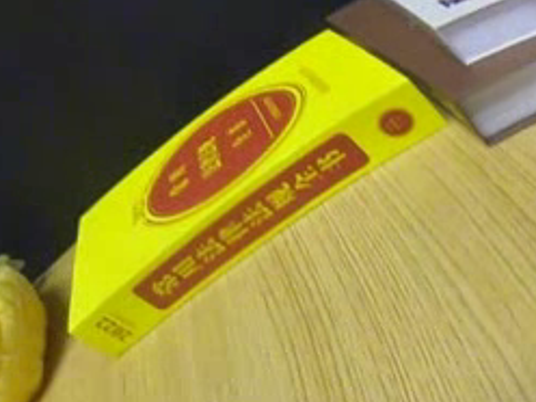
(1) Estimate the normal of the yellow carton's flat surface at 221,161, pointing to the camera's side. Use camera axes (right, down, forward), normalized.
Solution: (-0.65, -0.63, -0.42)
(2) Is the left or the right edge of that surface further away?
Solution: The left edge
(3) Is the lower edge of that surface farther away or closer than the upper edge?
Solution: Closer
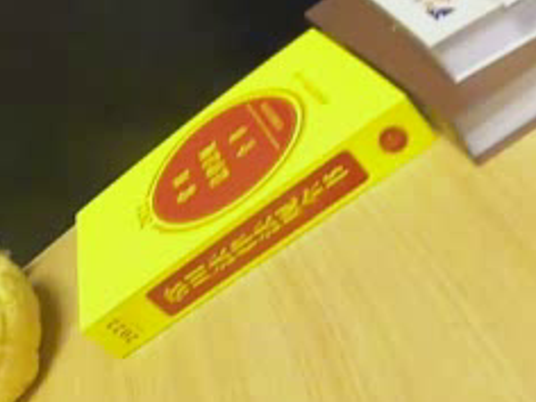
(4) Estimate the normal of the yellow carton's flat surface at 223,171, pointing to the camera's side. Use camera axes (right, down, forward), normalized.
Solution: (-0.58, -0.64, -0.50)
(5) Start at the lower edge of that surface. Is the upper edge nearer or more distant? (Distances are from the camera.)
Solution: More distant
